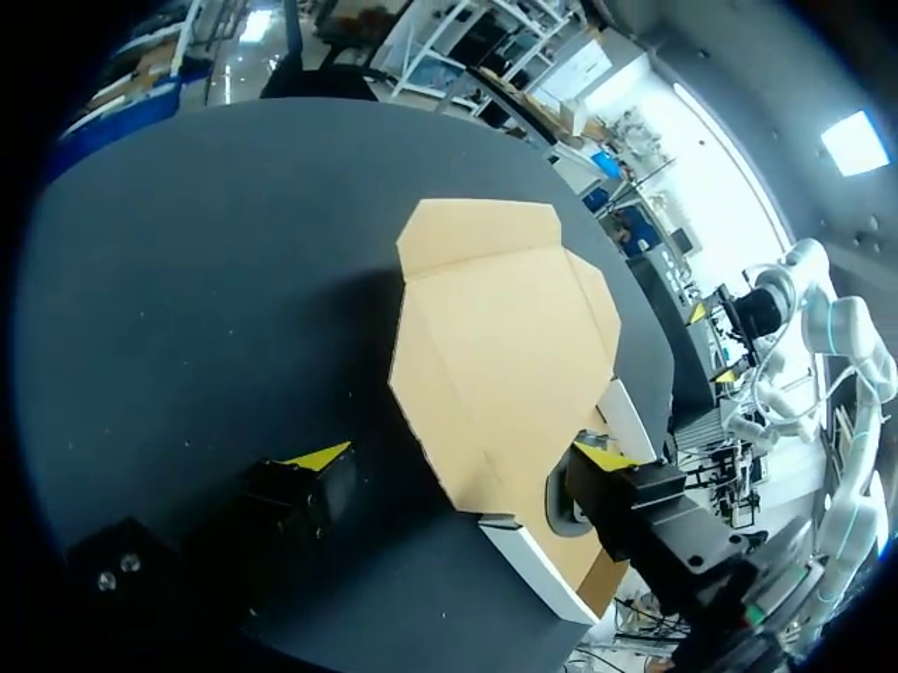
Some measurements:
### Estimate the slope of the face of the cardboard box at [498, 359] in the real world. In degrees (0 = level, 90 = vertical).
11°

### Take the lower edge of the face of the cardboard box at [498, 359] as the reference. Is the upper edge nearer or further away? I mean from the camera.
Further away

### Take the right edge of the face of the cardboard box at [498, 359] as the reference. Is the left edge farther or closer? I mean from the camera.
Closer

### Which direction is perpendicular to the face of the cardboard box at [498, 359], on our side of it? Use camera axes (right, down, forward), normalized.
[0.61, -0.24, -0.75]

